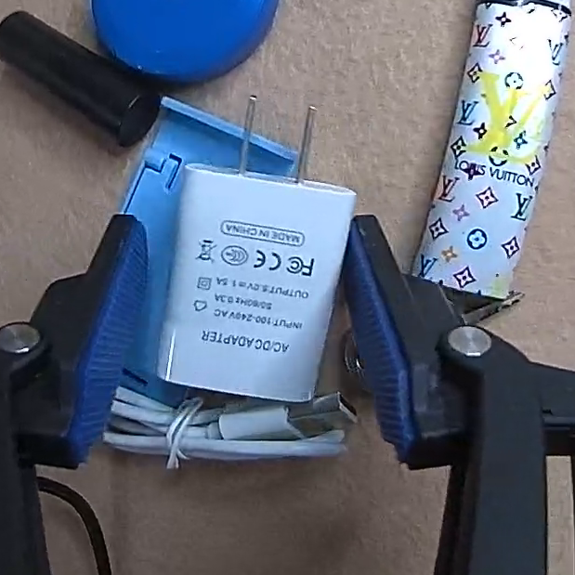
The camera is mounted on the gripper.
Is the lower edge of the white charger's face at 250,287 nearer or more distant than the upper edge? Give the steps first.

Normal (right, down, forward): x=-0.02, y=0.24, z=-0.97
Result: more distant

